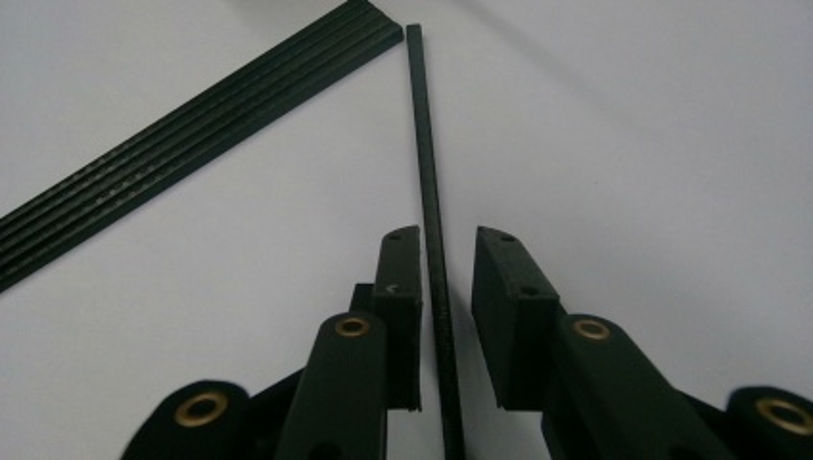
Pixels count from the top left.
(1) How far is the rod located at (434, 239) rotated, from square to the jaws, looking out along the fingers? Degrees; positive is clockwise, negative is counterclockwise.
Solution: -5
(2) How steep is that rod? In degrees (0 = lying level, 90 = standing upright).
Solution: 0 degrees
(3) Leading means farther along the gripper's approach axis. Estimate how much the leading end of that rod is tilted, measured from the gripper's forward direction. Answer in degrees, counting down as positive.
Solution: -46
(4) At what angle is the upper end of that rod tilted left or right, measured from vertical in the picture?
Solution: 6 degrees left
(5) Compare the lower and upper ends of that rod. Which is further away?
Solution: upper
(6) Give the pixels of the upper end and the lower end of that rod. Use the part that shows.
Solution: (411, 25) and (456, 459)
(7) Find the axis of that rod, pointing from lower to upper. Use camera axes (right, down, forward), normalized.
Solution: (-0.06, -0.89, 0.44)
